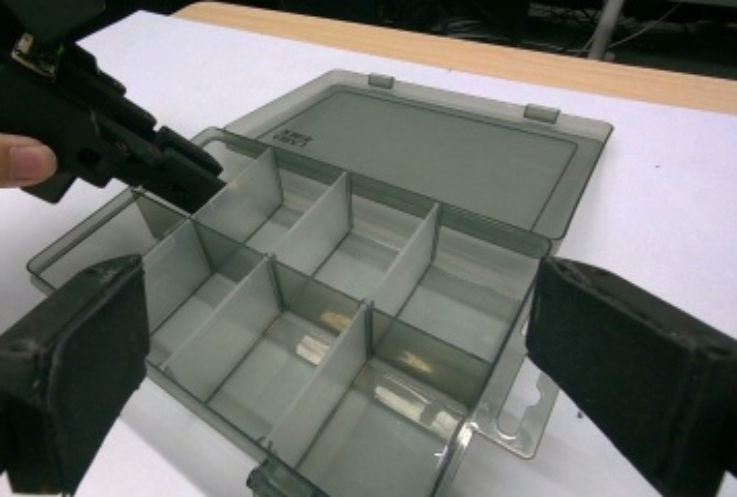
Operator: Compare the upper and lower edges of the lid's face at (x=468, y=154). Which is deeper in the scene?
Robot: the upper edge
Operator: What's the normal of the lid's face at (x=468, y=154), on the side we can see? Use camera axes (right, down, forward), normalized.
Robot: (0.00, -0.67, -0.74)
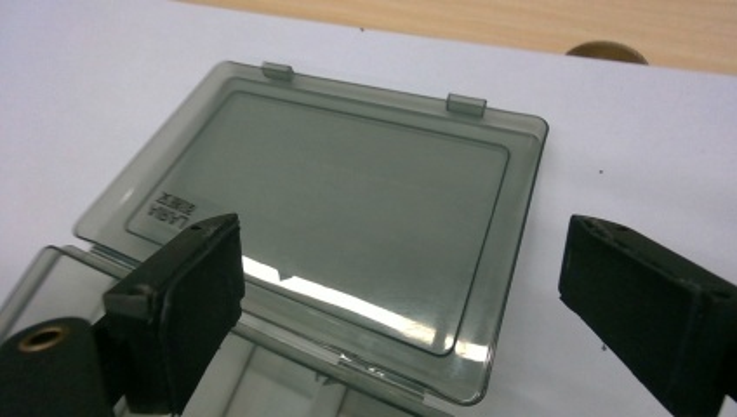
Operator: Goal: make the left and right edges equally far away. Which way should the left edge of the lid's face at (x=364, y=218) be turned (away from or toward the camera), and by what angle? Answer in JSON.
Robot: {"turn": "toward", "degrees": 11}
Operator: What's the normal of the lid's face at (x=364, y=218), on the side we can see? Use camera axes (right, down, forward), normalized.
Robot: (-0.17, -0.39, -0.91)
